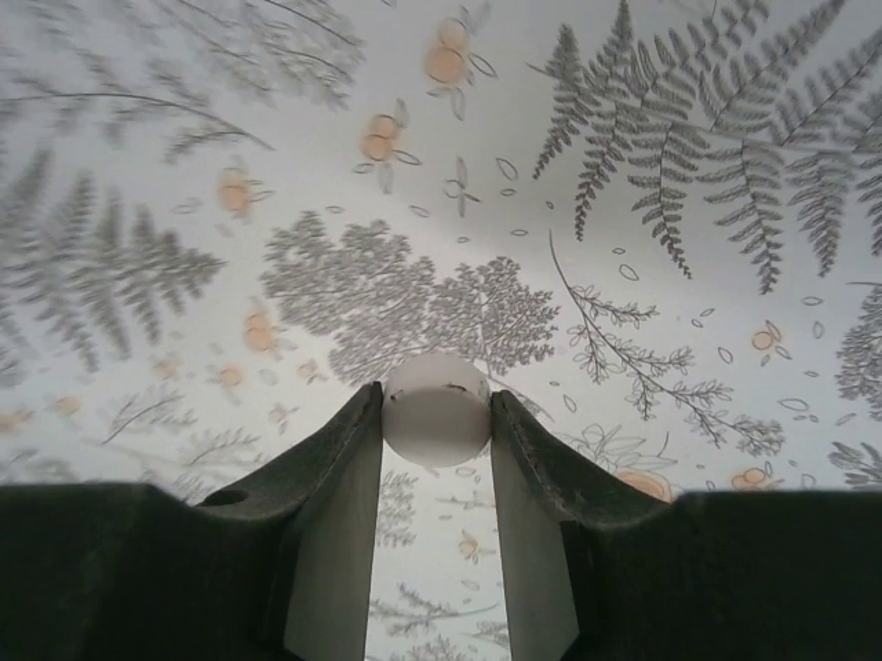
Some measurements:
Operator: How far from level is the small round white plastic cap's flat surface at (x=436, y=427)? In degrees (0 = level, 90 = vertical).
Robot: 12 degrees
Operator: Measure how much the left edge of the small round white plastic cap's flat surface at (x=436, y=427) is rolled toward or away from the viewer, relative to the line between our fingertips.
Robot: 0 degrees
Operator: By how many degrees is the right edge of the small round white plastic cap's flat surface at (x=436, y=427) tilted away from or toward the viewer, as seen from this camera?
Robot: Toward the viewer by 1 degree
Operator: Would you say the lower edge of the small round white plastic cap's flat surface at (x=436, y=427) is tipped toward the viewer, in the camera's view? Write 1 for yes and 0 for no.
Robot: 0
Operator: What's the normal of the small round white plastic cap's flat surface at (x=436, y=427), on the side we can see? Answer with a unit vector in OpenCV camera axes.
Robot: [-0.01, 0.52, -0.85]
